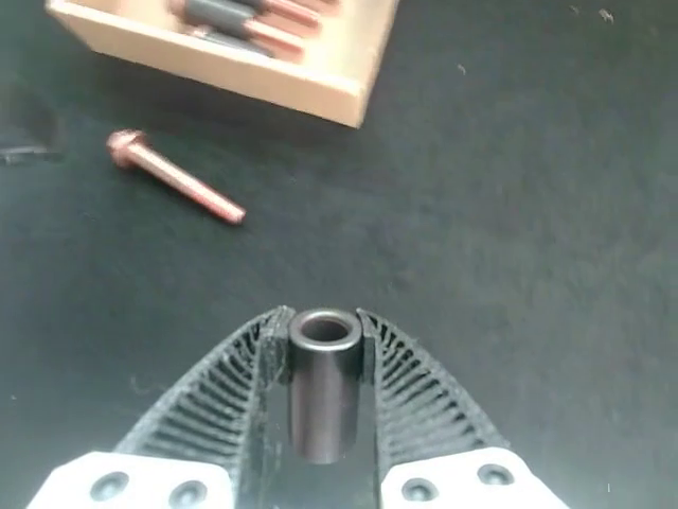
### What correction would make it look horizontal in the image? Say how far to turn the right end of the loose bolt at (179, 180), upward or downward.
turn it upward by 32°

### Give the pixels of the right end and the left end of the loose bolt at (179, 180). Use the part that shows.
(242, 219) and (109, 136)

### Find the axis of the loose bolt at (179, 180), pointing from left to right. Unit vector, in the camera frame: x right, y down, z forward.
(0.85, 0.53, 0.01)

